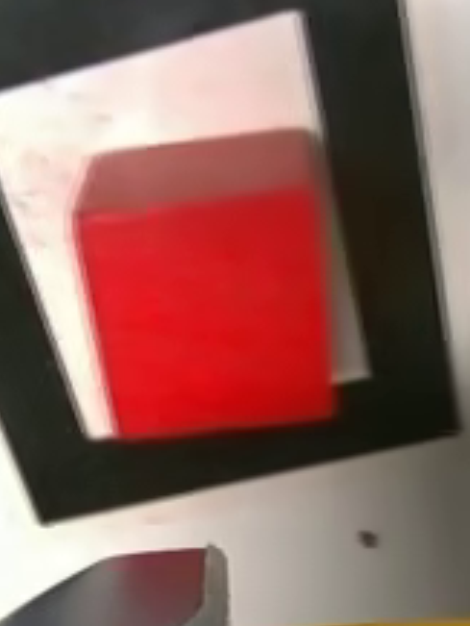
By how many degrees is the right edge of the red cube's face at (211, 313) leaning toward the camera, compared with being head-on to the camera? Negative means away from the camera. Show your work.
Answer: Normal (right, down, forward): x=-0.02, y=0.33, z=-0.94
Result: 2
